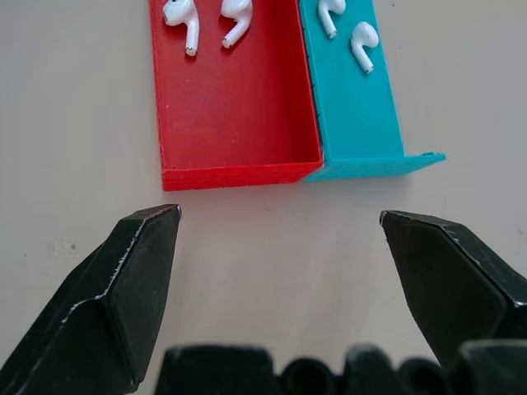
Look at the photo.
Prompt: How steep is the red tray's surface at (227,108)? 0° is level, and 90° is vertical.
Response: 2°

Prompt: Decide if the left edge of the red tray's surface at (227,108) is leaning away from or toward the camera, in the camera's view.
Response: toward

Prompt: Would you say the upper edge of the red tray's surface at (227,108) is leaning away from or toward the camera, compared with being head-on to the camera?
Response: away

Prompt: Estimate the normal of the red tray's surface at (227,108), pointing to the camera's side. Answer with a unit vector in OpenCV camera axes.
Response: x=0.27, y=-0.22, z=-0.94

